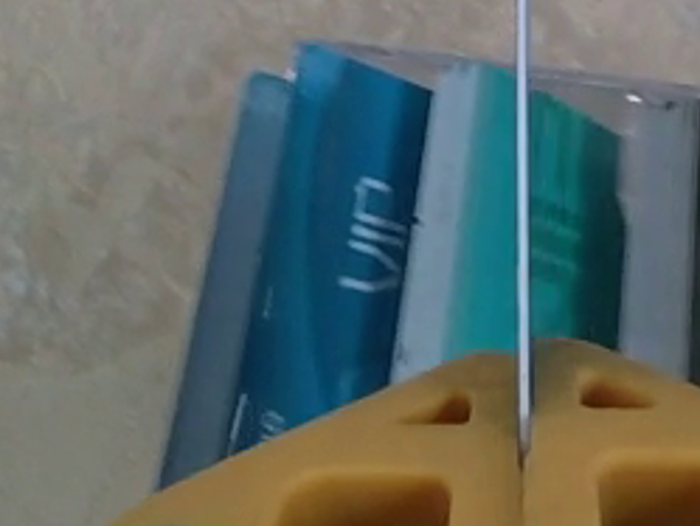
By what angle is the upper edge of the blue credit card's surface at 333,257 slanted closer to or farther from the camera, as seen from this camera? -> 8° farther
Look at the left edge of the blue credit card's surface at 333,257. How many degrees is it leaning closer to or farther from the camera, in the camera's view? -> 12° closer
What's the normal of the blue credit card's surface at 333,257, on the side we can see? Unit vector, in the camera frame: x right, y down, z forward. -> (0.21, -0.14, -0.97)
